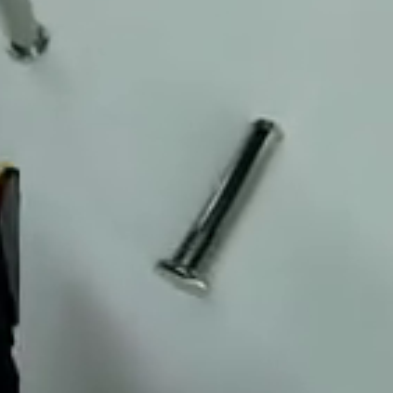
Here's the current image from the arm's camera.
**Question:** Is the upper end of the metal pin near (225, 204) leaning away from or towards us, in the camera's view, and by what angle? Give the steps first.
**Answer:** Ends: upper (272, 121); lower (177, 284)
Axis, lower to upper (right, down, forward): (0.48, -0.81, 0.34)
Result: 21 degrees away from us

